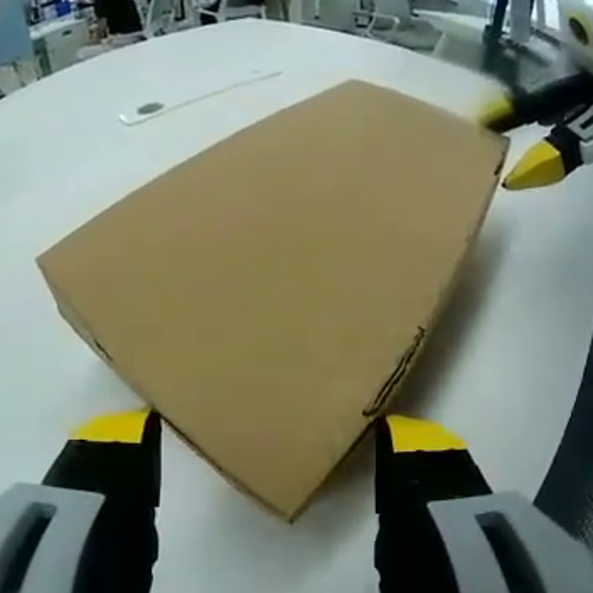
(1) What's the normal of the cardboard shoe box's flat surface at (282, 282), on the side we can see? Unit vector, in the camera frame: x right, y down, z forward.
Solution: [0.06, -0.58, -0.81]
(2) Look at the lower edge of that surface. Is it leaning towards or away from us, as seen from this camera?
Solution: towards
